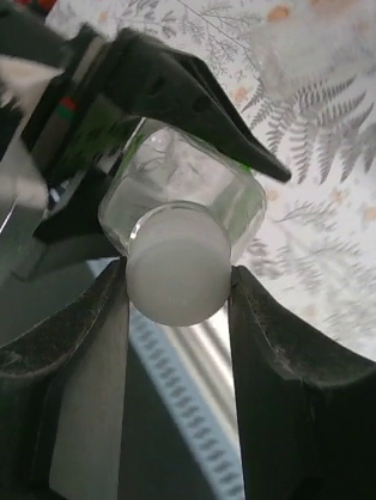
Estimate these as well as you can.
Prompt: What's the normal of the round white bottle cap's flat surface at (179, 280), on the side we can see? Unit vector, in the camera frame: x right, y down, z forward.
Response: (0.03, 0.43, -0.90)

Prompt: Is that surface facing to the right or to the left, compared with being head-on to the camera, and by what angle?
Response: 1° to the right

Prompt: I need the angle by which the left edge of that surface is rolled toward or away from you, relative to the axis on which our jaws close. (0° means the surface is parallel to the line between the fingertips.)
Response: 2° toward me

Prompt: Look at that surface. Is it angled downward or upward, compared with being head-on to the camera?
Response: downward

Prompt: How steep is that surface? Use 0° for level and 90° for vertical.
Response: 47°

